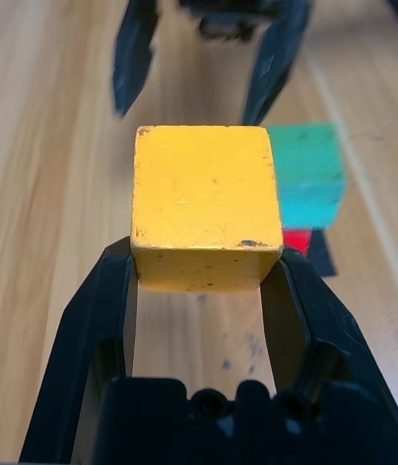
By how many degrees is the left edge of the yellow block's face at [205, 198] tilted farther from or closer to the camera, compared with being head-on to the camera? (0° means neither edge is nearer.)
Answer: 0°
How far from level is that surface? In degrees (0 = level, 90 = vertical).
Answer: 12°
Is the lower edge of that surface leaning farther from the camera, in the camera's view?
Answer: No
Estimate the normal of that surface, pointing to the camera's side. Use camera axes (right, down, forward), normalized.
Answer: (-0.01, -0.38, -0.92)
